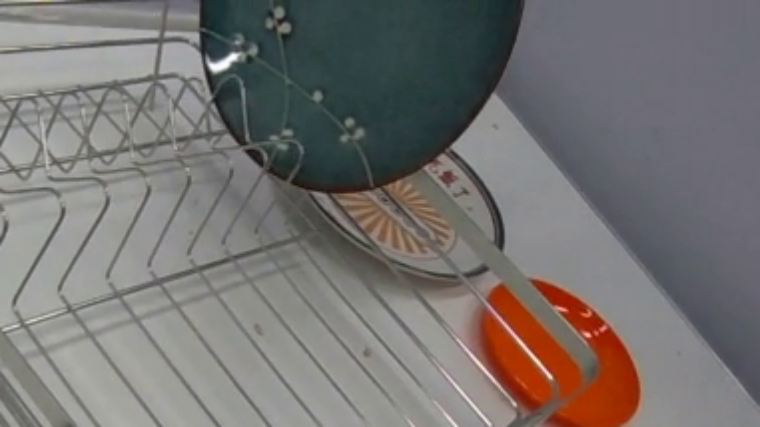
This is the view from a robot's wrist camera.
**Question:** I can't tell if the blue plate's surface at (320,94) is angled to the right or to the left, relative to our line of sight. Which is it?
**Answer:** To the left

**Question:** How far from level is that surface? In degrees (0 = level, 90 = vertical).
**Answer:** 74°

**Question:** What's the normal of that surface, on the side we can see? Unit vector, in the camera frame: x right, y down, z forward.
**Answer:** (-0.39, 0.05, -0.92)

